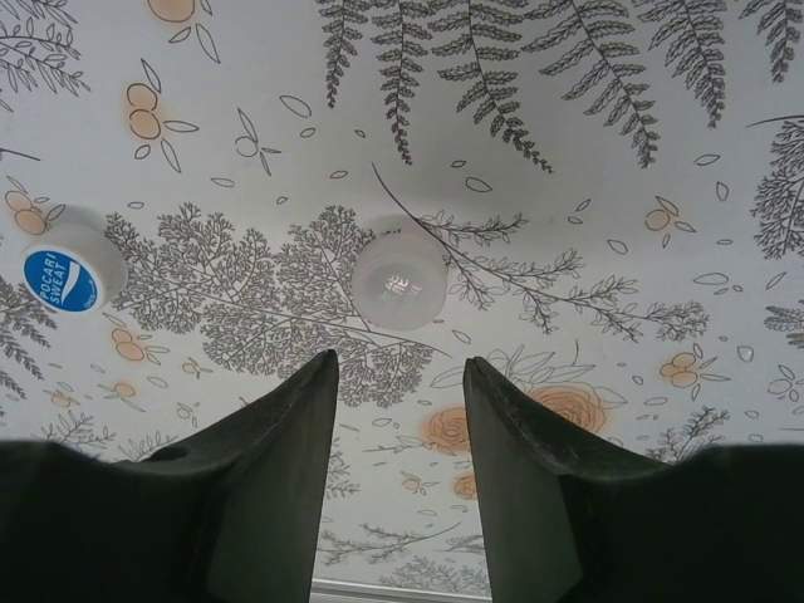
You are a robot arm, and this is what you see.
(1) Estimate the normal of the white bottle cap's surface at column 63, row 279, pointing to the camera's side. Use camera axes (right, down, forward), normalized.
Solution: x=-0.05, y=0.53, z=-0.85
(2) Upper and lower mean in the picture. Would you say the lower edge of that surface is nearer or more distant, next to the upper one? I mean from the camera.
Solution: More distant.
